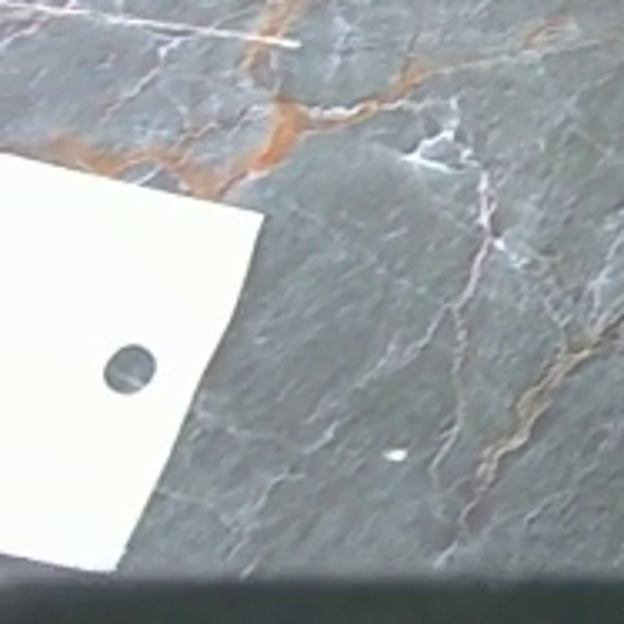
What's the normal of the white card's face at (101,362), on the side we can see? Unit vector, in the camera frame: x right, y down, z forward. x=-0.37, y=-0.22, z=-0.90
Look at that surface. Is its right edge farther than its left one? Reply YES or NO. NO
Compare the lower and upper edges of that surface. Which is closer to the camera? Lower.
